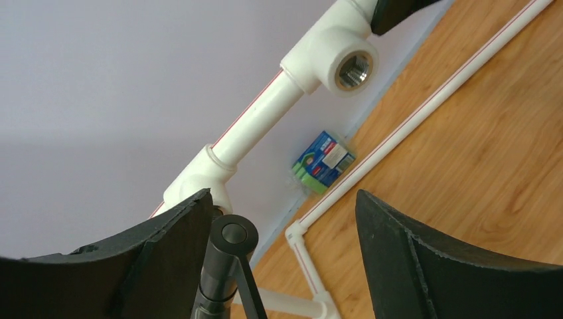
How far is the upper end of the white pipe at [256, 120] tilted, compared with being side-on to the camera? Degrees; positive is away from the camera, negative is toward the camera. -11
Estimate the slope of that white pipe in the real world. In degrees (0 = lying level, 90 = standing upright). 0 degrees
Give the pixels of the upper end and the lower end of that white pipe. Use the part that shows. [292, 80] and [221, 161]
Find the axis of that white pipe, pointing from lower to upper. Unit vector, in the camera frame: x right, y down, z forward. (0.67, -0.71, -0.23)
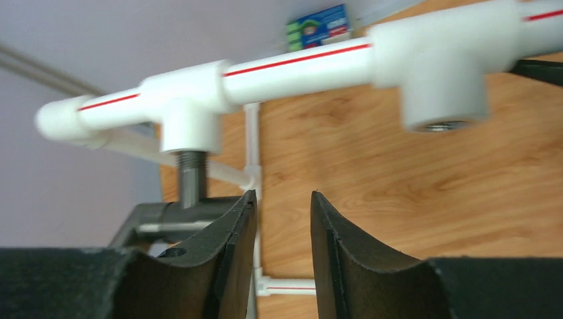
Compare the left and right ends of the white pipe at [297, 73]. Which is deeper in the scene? The left end
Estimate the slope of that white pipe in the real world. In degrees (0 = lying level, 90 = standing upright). 0 degrees
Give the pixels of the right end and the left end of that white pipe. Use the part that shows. [372, 57] and [224, 88]
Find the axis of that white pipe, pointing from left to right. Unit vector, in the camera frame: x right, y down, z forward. (0.94, -0.10, -0.34)
